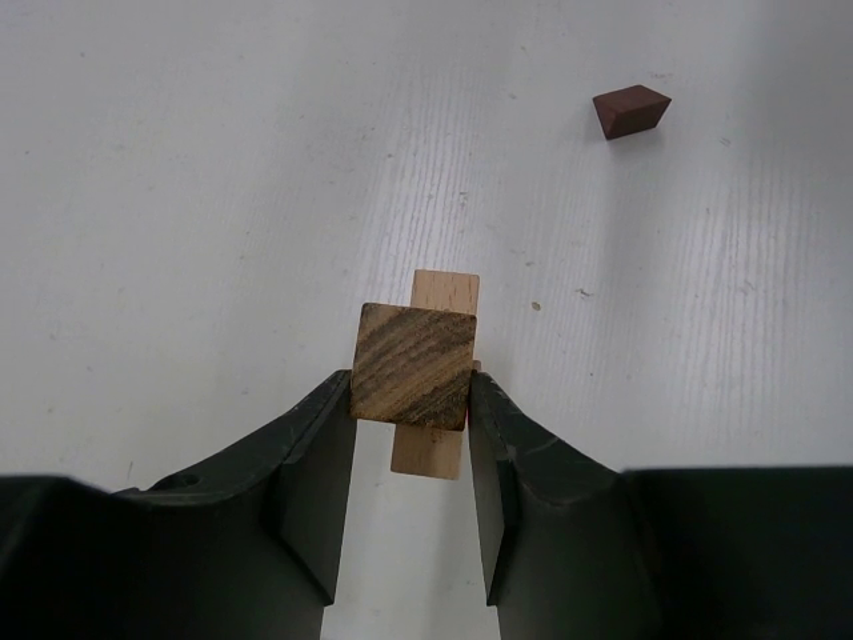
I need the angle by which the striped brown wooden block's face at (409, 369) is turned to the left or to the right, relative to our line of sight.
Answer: 5 deg left
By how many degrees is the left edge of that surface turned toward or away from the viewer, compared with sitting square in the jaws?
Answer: 3 deg away
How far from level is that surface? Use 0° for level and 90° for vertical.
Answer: 3 deg
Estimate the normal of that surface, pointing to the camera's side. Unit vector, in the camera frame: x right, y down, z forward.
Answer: (-0.06, -0.20, -0.98)
